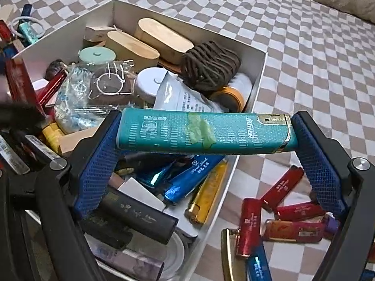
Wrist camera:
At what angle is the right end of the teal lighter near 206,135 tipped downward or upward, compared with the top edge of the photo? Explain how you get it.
Ends: right 296,132; left 116,129
Result: Downward by 1 deg.
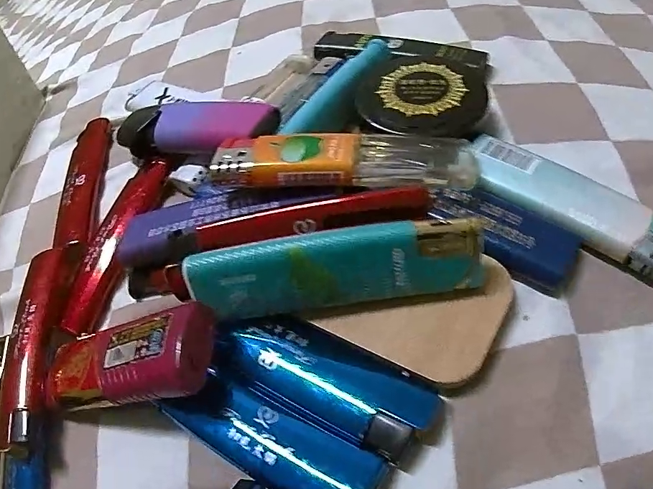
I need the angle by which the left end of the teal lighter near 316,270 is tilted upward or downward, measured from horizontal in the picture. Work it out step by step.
Ends: left 152,295; right 483,255
Result: Downward by 7 deg.
